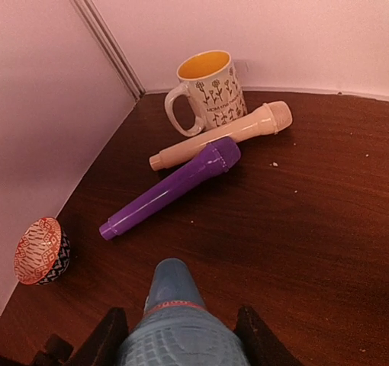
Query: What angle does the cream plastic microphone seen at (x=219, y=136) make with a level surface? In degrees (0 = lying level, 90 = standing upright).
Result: 3 degrees
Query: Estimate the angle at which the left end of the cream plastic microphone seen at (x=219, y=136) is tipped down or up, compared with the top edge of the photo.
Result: 20 degrees down
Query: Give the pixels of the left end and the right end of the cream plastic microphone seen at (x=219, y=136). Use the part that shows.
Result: (x=149, y=163) and (x=290, y=110)
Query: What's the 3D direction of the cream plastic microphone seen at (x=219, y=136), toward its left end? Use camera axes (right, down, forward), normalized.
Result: x=-0.92, y=0.32, z=0.22
